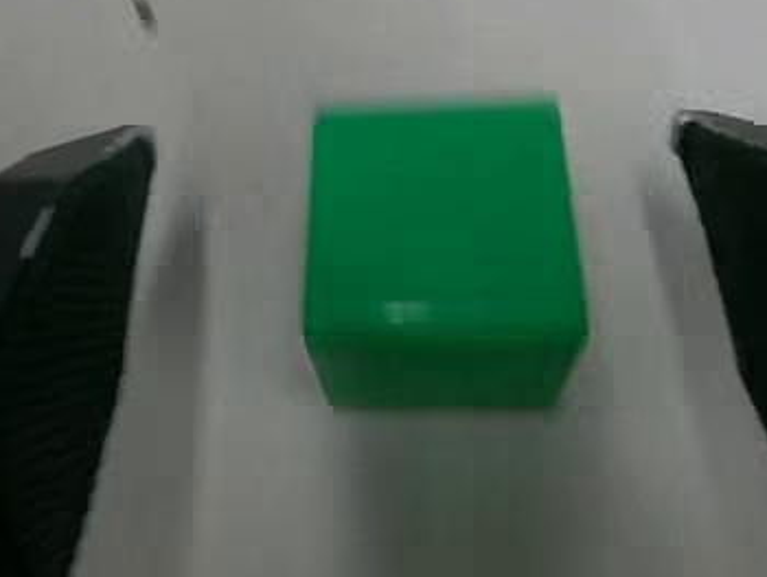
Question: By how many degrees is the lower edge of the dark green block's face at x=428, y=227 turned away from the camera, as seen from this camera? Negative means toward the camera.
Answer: -24

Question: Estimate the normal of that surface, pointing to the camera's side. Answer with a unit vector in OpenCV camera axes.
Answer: [-0.04, -0.34, -0.94]

